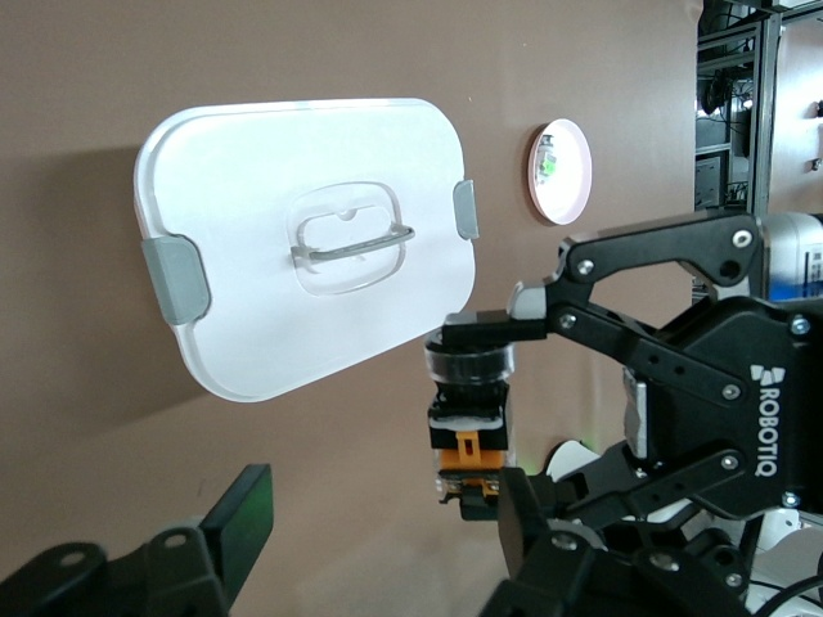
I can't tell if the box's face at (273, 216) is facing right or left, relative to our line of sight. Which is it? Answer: right
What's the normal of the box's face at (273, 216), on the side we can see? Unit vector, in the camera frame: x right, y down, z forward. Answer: [0.65, 0.11, -0.75]
